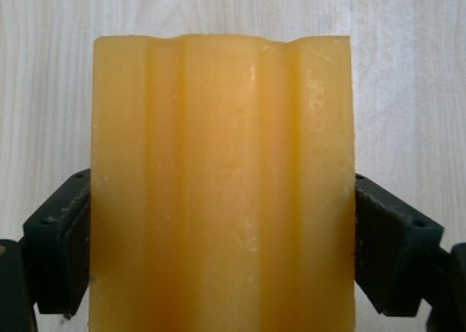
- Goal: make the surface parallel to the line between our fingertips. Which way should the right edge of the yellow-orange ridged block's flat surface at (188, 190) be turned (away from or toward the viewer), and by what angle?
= turn it away from the viewer by 6°
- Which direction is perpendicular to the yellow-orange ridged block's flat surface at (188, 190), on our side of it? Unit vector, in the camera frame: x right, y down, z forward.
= [0.04, -0.03, -1.00]
